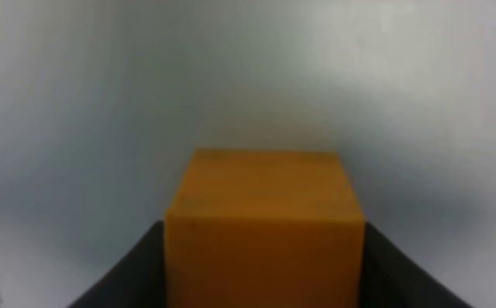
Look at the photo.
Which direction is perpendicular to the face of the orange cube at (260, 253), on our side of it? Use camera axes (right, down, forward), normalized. [0.05, 0.27, -0.96]
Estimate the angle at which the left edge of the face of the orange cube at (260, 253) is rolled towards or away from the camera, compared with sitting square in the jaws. towards the camera by 3 deg
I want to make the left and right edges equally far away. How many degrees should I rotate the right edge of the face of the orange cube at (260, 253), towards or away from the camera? turn it towards the camera by 5 deg
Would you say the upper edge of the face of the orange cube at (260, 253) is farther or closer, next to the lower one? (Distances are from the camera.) closer
